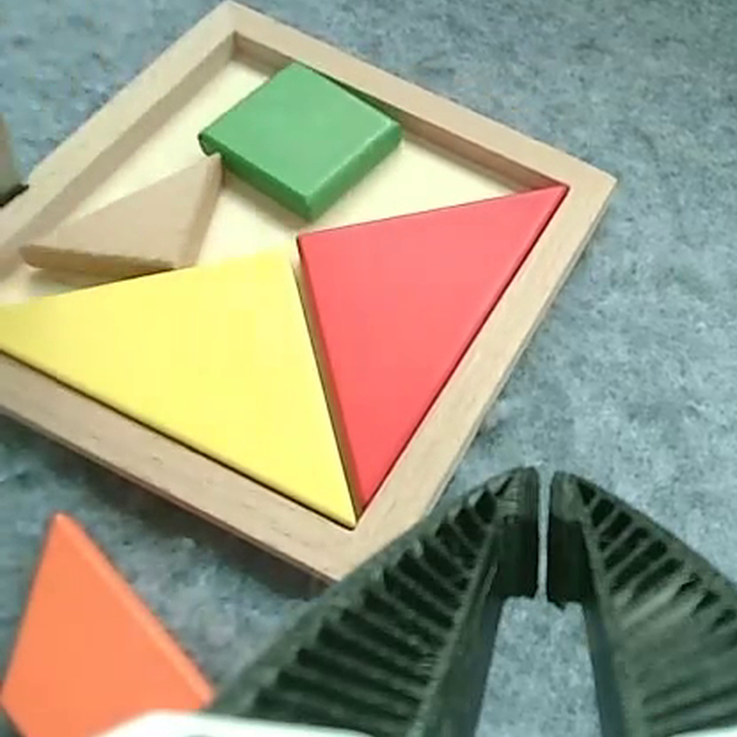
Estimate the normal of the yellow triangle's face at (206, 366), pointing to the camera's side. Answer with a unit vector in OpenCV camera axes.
x=-0.08, y=-0.44, z=-0.89
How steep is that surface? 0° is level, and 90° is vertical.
0°
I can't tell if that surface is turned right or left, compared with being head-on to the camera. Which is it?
left
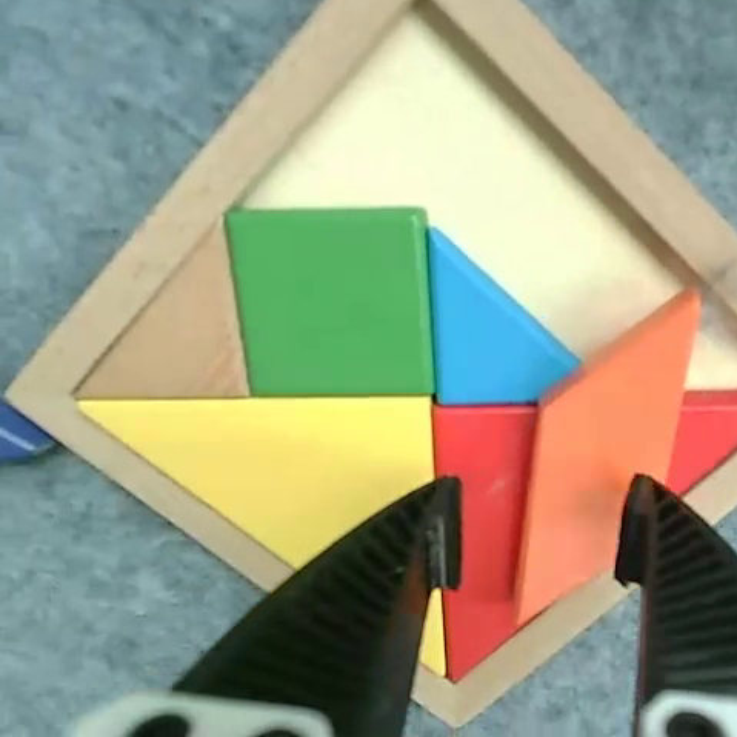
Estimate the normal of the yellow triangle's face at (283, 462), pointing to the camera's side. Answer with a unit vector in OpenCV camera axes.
x=-0.19, y=0.33, z=-0.93
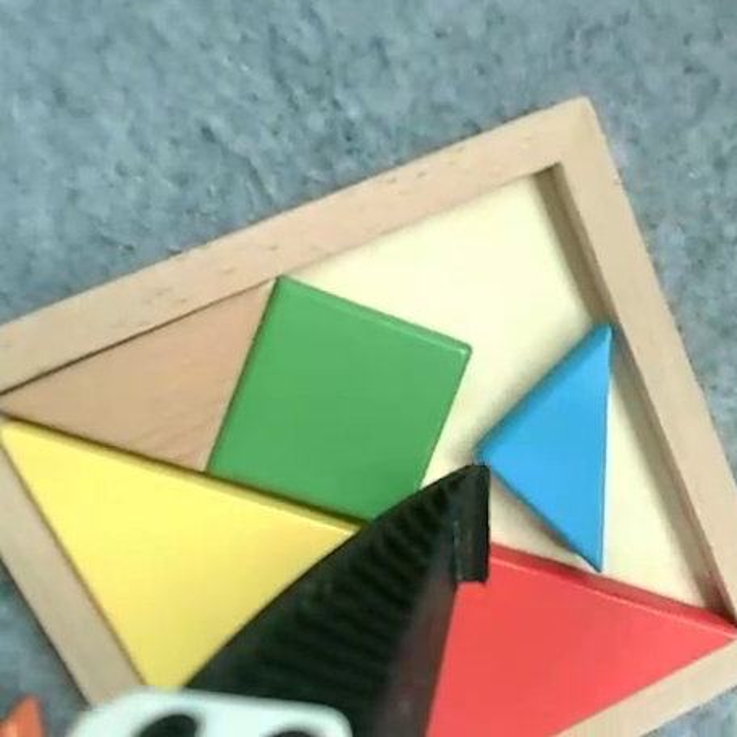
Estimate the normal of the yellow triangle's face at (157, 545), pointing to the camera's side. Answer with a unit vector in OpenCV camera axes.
x=-0.02, y=0.13, z=-0.99
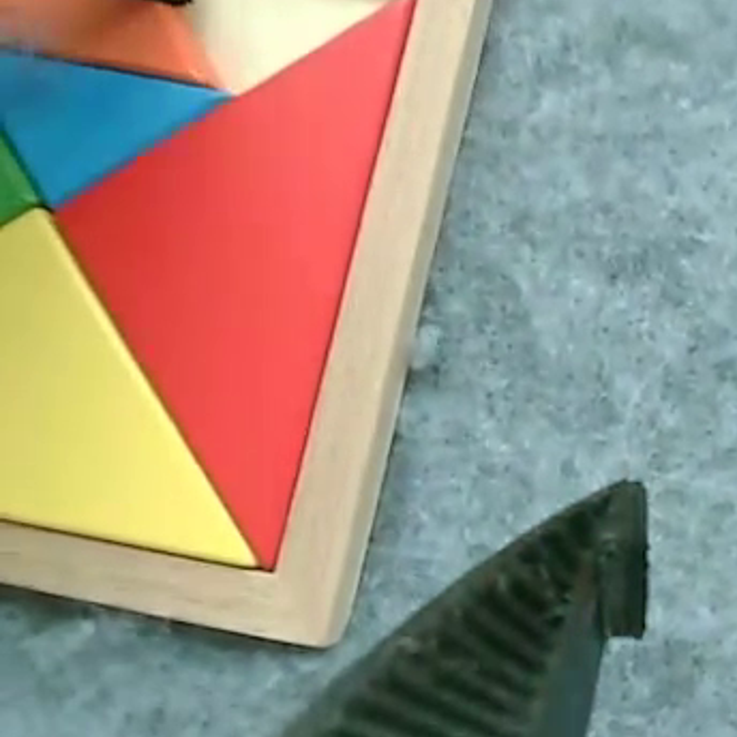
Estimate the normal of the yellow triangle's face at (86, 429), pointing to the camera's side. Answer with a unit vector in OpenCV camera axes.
x=-0.33, y=-0.08, z=-0.94
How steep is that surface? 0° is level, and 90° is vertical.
1°
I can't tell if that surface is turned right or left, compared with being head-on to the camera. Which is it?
left
